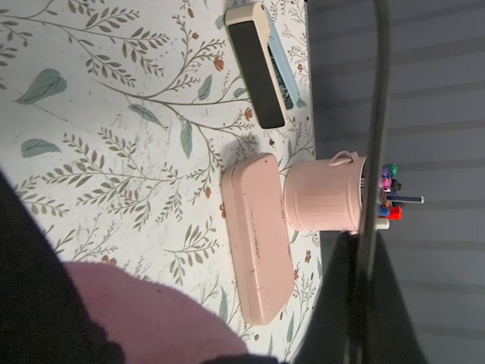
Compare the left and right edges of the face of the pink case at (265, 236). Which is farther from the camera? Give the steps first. Normal (right, down, forward): x=0.74, y=0.01, z=-0.67
Result: Right
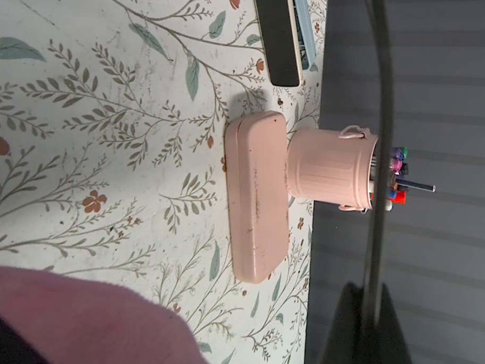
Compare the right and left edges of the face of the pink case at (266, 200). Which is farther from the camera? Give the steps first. Normal (right, down, forward): x=0.77, y=0.18, z=-0.61
Result: Right
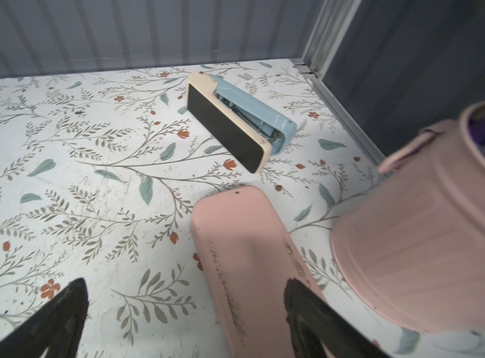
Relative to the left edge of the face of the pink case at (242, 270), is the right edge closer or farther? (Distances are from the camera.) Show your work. Normal (right, down, forward): x=0.15, y=-0.59, z=-0.79
Result: Farther
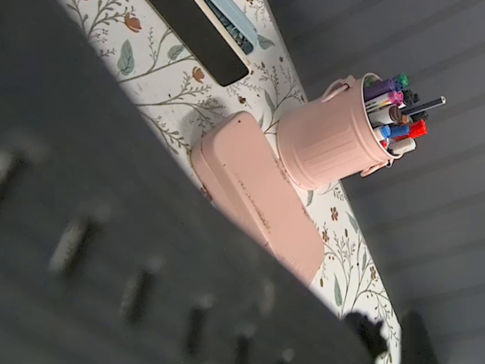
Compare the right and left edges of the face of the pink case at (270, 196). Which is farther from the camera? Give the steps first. Normal (right, down, forward): x=0.69, y=-0.25, z=-0.68
Result: Right
